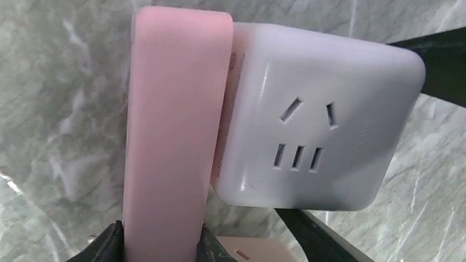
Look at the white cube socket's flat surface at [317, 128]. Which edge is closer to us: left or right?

The left edge

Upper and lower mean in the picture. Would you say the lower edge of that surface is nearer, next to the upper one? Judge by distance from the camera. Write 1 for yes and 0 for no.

0

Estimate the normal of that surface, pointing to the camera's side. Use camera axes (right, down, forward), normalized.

x=0.29, y=0.31, z=-0.90

